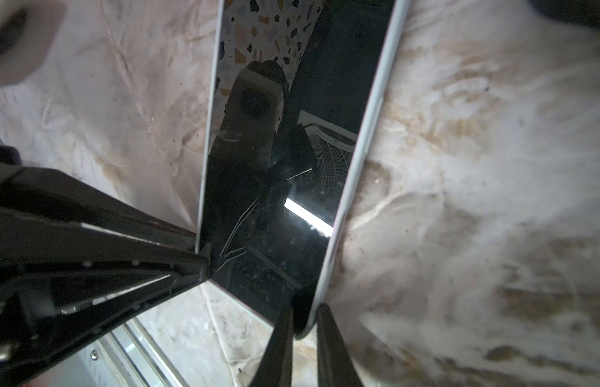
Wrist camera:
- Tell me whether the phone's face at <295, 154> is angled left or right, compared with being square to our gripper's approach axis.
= left
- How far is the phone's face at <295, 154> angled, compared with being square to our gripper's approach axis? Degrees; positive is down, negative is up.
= -21
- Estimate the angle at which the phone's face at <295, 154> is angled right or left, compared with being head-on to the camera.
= 28 degrees left
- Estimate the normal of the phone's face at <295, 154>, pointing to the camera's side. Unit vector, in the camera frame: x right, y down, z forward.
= (-0.45, 0.10, -0.88)
